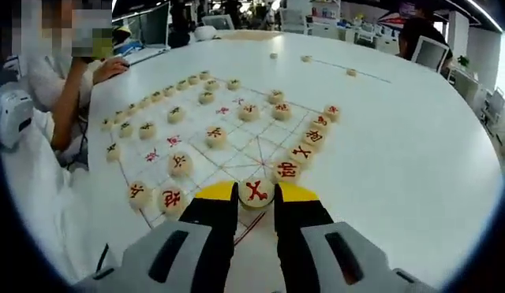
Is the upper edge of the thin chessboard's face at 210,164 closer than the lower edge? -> No
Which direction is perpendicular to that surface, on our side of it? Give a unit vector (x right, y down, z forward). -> [-0.04, -0.70, -0.72]
